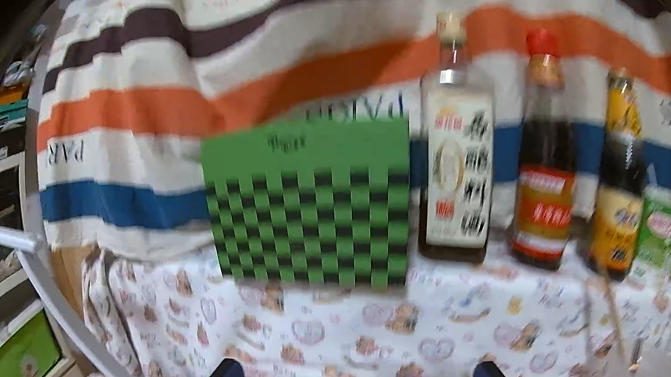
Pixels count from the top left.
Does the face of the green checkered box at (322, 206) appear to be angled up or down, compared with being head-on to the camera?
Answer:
Down.
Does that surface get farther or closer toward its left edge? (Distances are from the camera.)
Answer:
Farther.
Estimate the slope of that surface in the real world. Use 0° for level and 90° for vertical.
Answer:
86 degrees.
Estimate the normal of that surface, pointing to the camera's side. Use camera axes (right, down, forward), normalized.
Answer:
[-0.24, 0.15, -0.96]
